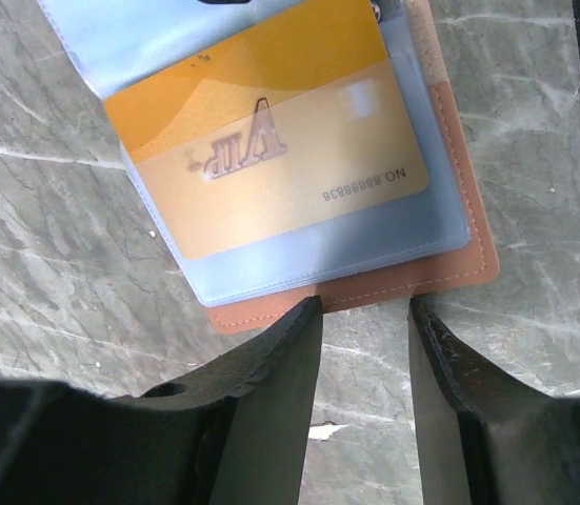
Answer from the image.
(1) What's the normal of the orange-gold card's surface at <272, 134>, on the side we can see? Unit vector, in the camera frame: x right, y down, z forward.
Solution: [-0.36, 0.40, -0.84]
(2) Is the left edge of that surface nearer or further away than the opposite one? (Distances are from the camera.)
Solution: further away
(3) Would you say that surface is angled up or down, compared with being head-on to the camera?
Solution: down
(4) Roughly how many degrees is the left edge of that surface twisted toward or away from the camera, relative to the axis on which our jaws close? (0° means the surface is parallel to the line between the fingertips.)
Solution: away from the camera by 10 degrees
